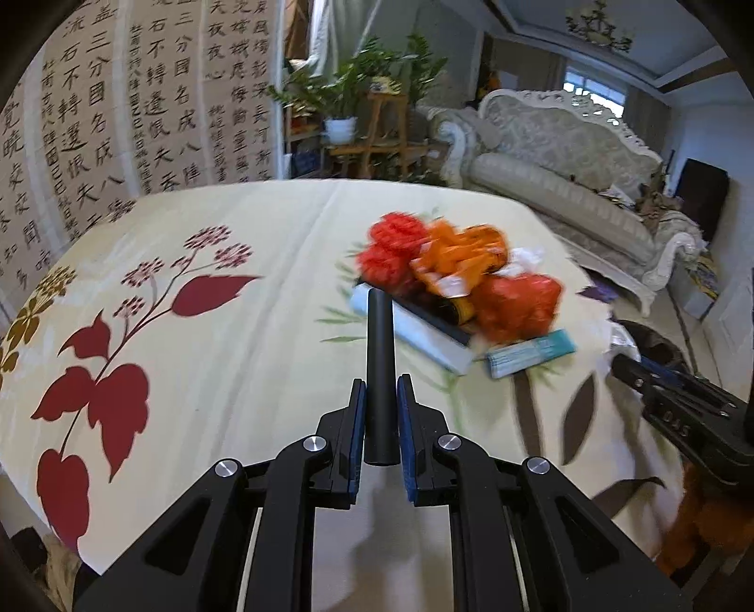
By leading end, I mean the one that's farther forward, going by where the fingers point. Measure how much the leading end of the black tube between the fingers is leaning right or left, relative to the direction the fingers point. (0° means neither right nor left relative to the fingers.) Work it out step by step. Ends: upper 379,288; lower 382,465
Axis, lower to upper (right, down, forward): [0.00, -0.75, 0.66]
Fingers: [0.00, -0.23, 0.97]
Result: 1° left.
